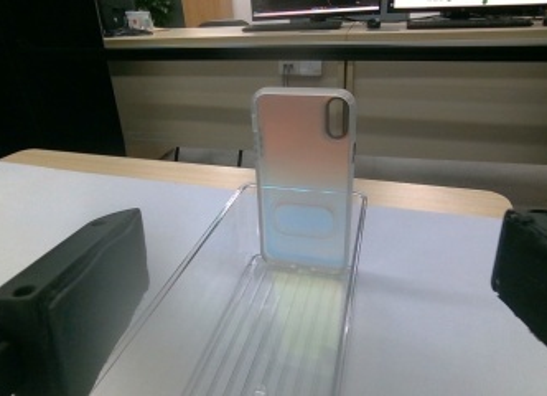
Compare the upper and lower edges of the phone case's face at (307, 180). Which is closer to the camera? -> upper
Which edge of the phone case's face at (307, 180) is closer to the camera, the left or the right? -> right
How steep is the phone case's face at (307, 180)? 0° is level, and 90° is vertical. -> 88 degrees
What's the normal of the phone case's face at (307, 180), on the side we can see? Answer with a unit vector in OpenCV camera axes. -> [-0.25, 0.47, -0.84]
